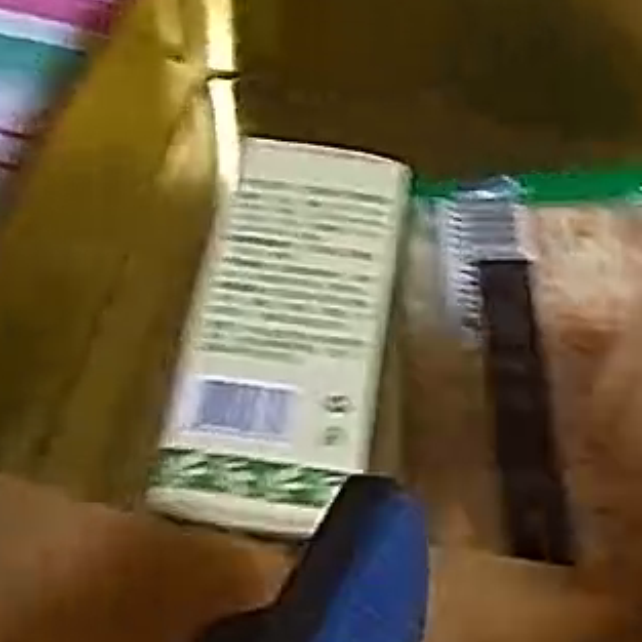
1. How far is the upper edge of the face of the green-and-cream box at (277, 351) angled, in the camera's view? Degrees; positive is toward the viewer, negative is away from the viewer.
-33
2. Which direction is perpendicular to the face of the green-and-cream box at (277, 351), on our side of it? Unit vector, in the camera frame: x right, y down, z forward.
[0.01, -0.56, -0.83]
